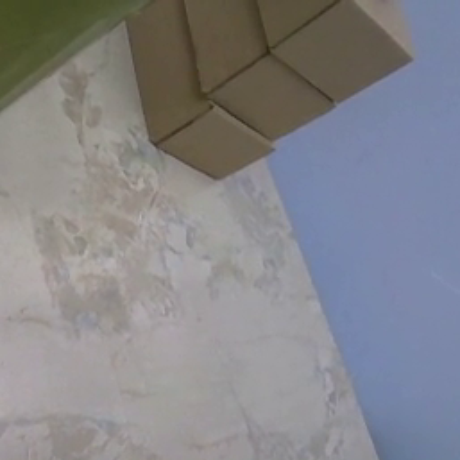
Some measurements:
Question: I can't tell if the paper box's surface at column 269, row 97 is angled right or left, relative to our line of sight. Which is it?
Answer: Right

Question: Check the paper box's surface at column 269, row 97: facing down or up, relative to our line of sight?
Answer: Down

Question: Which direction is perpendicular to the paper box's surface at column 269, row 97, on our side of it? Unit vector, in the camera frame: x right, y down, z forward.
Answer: x=0.13, y=0.88, z=-0.46

